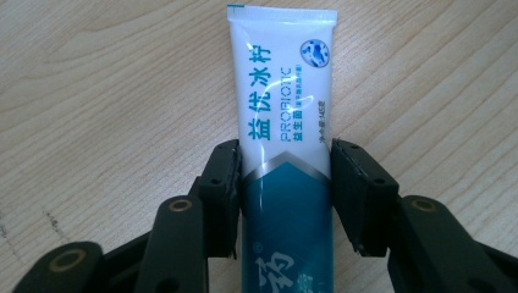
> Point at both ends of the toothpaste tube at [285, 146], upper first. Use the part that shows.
[277, 0] and [292, 292]
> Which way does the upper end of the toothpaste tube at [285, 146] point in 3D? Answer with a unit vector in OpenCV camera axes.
(-0.03, -0.98, 0.19)
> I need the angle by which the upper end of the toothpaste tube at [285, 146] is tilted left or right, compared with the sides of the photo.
Left by 3°.
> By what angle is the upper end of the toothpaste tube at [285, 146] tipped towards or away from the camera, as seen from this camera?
Away by 14°.
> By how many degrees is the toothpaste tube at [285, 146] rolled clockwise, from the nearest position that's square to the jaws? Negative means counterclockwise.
-2
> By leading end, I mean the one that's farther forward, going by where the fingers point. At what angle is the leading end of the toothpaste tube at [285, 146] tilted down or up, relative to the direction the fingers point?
Up by 61°.
